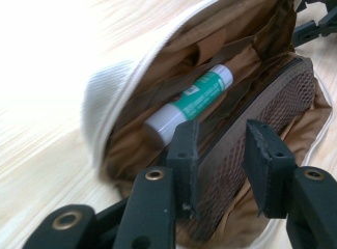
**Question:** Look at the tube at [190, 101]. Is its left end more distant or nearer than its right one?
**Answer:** nearer

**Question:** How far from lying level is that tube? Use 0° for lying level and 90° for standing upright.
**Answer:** 0 degrees

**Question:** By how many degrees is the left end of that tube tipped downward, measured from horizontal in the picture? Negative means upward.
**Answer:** 40

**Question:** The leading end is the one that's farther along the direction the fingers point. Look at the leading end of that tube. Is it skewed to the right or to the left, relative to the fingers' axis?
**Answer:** to the right

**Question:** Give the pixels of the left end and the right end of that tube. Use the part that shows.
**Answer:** [152, 133] and [229, 70]

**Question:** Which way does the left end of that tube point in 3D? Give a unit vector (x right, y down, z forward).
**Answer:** x=-0.69, y=0.58, z=-0.43

